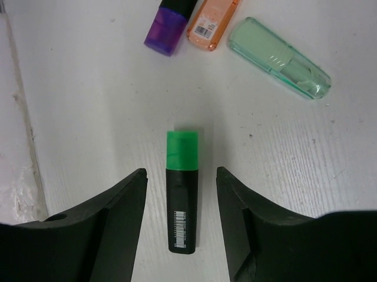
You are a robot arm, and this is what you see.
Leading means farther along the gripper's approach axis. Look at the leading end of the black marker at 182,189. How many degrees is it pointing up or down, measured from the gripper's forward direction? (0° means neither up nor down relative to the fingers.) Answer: up by 45°
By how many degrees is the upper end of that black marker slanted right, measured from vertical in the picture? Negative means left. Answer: 0
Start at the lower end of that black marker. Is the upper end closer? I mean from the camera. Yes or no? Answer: yes
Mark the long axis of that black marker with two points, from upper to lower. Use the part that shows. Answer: 182,131 and 181,254
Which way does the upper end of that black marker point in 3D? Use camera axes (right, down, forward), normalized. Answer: (0.01, -1.00, -0.08)
